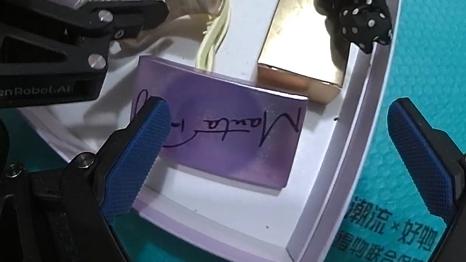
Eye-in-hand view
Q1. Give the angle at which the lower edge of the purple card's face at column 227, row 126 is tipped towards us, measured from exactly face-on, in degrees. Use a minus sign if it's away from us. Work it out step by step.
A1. Normal (right, down, forward): [-0.16, 0.27, -0.95]
Result: -15

